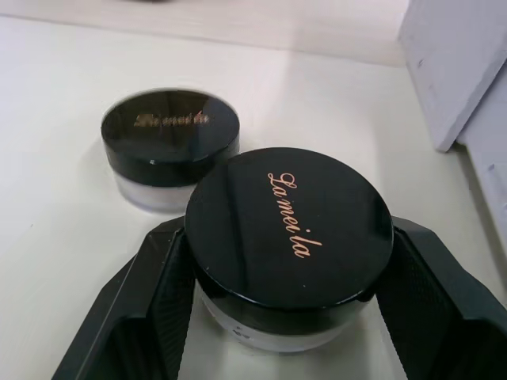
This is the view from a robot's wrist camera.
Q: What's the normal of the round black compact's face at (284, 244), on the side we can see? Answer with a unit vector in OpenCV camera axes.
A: [0.03, -0.67, -0.74]
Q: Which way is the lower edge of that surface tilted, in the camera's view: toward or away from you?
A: Toward me
